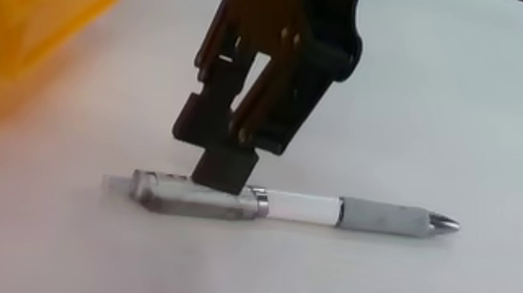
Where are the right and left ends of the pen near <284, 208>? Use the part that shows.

<458, 227> and <104, 189>

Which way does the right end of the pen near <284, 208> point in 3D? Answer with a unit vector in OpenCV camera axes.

x=0.96, y=0.14, z=0.23

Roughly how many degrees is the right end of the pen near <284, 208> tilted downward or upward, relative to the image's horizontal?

6° down

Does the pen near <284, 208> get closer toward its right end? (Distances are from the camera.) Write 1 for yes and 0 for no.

0

